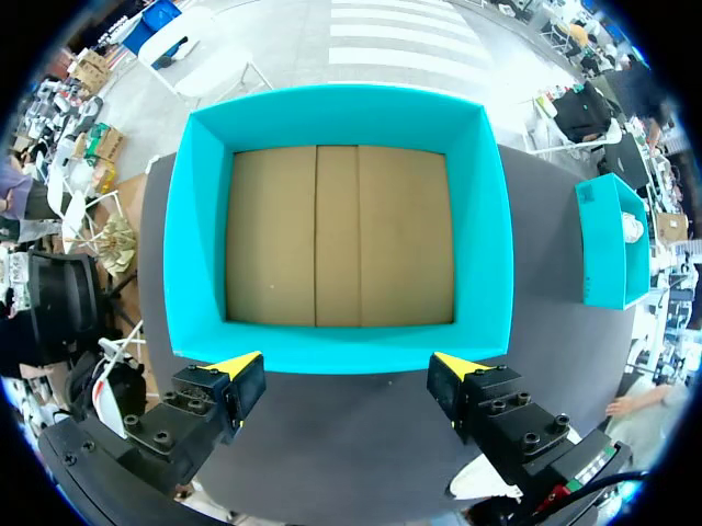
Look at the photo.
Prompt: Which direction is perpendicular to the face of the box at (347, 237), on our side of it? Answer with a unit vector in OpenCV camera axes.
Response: [0.03, -0.02, -1.00]

